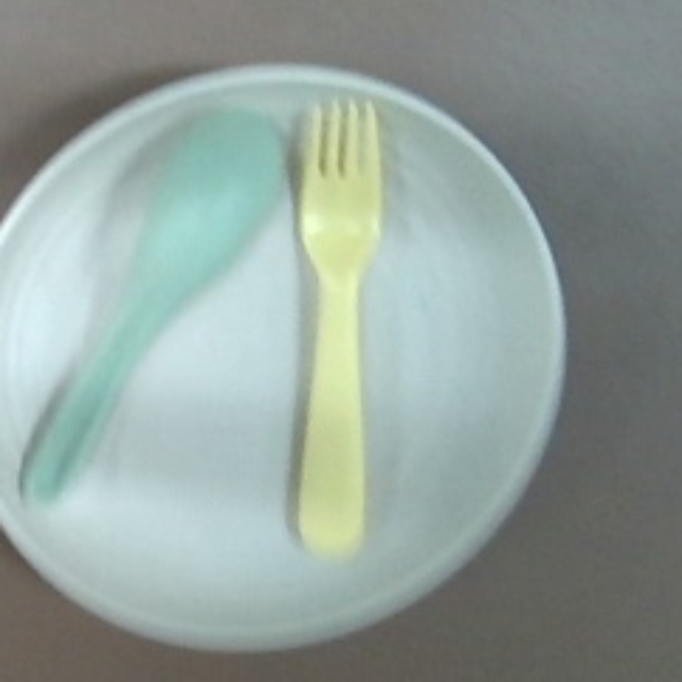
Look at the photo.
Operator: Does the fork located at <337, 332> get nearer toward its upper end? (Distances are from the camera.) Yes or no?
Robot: yes
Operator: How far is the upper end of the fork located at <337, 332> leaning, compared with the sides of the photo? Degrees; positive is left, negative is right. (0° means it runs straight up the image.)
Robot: -1
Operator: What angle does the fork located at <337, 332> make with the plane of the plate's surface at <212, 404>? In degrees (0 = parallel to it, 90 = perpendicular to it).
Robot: 0 deg
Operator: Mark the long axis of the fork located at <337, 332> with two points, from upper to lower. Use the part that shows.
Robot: <342, 102> and <332, 556>
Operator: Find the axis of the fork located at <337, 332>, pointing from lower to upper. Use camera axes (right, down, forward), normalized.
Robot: [0.01, -0.97, -0.24]
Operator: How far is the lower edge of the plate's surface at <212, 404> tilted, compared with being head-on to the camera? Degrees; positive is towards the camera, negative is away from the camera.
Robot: -17
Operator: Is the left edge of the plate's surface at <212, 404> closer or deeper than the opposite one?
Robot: closer
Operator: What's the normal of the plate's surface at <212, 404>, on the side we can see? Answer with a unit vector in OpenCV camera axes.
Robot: [0.29, 0.24, -0.93]
